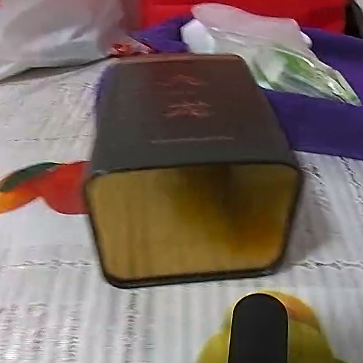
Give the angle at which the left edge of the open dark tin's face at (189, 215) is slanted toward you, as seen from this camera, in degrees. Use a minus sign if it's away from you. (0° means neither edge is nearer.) 7
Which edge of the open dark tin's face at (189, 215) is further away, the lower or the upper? the lower edge
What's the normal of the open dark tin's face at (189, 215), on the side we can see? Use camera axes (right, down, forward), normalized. (0.07, 0.59, -0.80)
